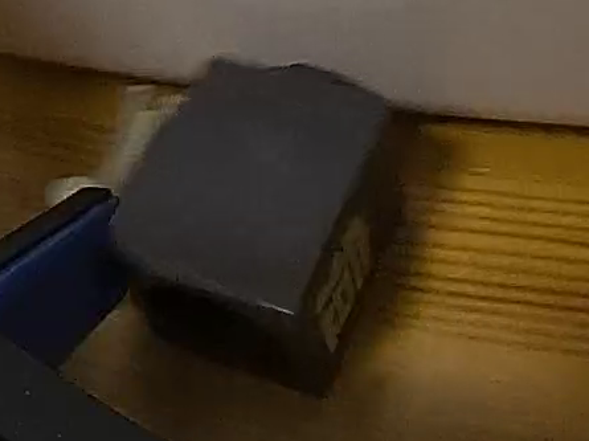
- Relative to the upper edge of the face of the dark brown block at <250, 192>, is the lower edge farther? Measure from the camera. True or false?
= false
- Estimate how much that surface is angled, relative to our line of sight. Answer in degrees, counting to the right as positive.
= -12
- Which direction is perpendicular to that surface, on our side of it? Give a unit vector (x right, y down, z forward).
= (-0.14, -0.54, -0.83)
